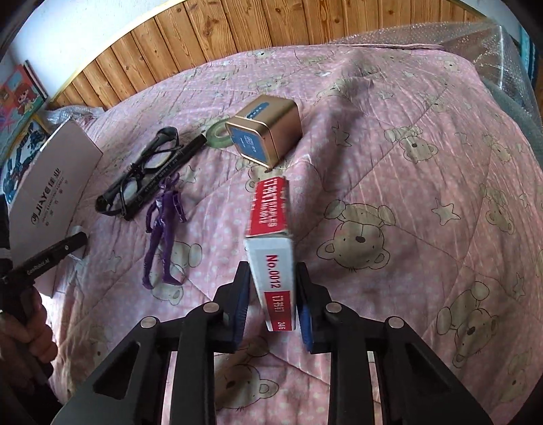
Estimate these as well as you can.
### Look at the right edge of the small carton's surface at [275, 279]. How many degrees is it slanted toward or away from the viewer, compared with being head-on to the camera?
toward by 2°

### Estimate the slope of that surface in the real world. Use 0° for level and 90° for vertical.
60°

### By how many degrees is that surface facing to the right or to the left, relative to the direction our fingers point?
left by 2°

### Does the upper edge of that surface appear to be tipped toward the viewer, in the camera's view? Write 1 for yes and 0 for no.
1

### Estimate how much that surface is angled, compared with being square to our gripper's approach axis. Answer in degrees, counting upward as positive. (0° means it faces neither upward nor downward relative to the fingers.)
-16

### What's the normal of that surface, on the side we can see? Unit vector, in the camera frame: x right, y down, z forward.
x=-0.04, y=0.50, z=-0.87

